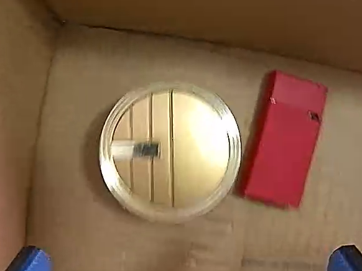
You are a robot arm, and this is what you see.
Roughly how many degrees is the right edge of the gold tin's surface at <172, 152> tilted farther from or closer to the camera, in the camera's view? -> 2 degrees farther from the camera
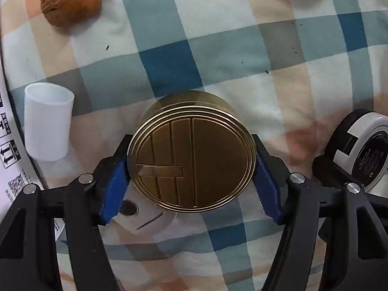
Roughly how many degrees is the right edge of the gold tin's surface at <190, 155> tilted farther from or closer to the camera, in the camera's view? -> 1 degree farther from the camera
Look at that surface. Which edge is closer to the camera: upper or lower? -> the upper edge
